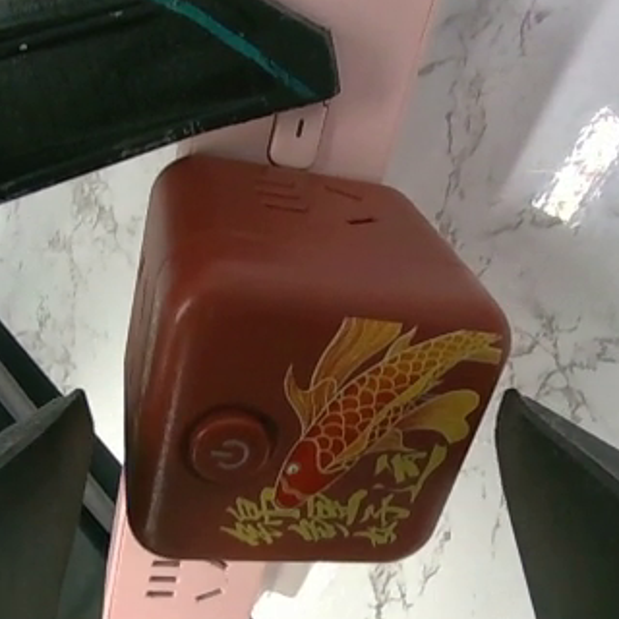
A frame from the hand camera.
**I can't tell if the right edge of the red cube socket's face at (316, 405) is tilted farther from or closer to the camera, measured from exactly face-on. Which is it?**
farther

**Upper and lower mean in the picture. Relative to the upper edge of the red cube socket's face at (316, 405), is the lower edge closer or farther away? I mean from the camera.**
farther away

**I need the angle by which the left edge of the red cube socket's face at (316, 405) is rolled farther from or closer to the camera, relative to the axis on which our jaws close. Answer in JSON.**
{"direction": "closer", "degrees": 10}

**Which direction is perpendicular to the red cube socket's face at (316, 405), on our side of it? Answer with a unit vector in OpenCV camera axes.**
[0.19, 0.45, -0.87]

